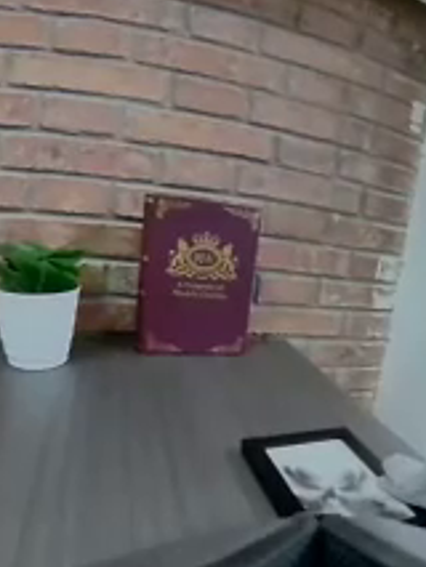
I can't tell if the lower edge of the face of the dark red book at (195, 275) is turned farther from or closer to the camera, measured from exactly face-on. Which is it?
farther from the camera
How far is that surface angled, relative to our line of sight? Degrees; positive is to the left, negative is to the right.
-8
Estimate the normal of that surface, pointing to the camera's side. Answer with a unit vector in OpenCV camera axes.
[0.17, 0.17, -0.97]
